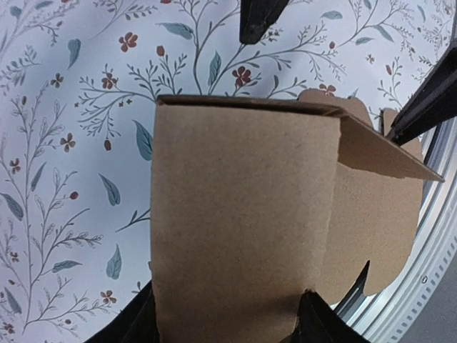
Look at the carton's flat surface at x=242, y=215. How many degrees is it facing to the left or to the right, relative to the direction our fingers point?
to the right by 1°
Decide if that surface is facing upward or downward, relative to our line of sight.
downward
